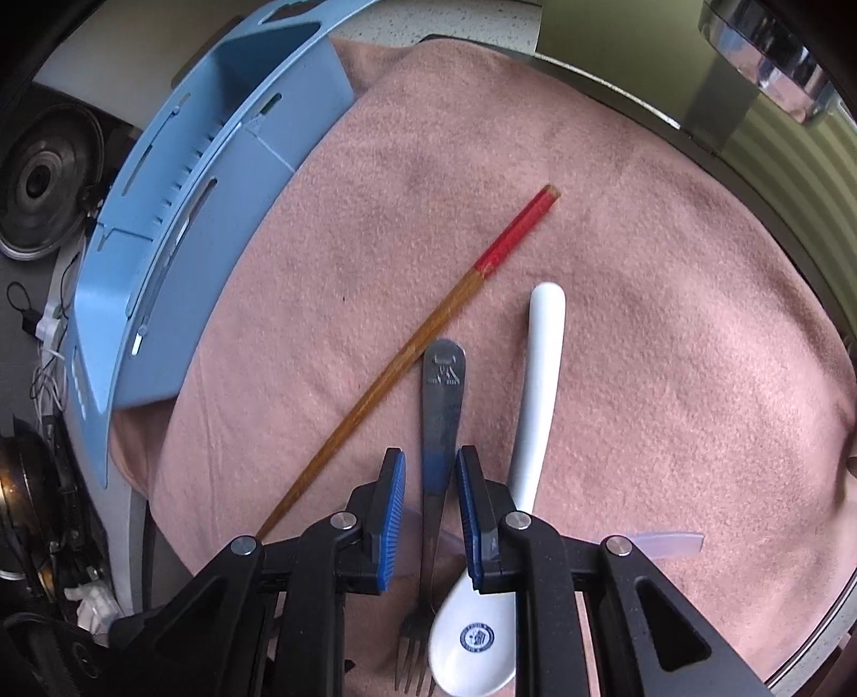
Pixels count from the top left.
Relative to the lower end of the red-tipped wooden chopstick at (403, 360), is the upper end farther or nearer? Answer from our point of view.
nearer

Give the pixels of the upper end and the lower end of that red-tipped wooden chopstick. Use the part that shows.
(556, 188) and (258, 539)

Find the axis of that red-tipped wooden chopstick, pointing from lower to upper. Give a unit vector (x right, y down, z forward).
x=0.65, y=-0.75, z=-0.13

